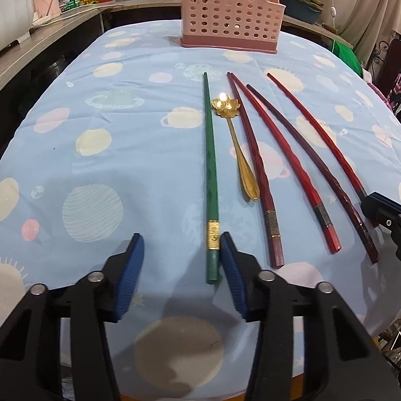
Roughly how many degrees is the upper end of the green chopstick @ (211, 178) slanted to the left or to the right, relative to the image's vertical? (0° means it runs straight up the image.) left by 2°
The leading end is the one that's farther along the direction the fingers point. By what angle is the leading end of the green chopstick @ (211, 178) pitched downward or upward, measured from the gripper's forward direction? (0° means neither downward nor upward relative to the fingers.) up by 41°
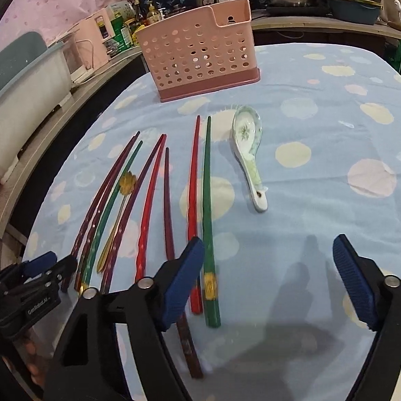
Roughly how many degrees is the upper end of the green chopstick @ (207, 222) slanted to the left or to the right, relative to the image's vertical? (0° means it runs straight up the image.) left by 1°
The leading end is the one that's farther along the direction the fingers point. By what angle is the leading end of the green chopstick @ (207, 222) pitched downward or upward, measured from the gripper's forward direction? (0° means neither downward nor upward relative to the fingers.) up by 35°
